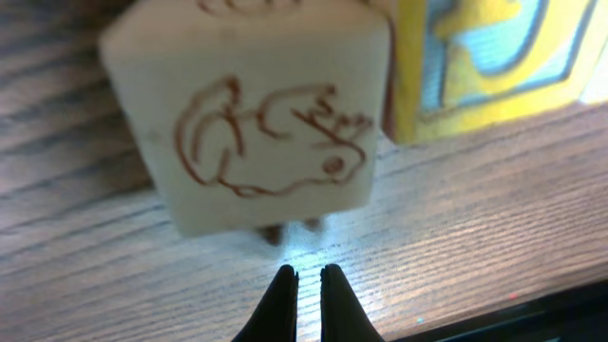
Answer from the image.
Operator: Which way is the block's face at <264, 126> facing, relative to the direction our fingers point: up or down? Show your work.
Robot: Normal (right, down, forward): (0.14, 0.60, -0.79)
Fingers: (0.01, -0.44, 0.90)
Result: Down.
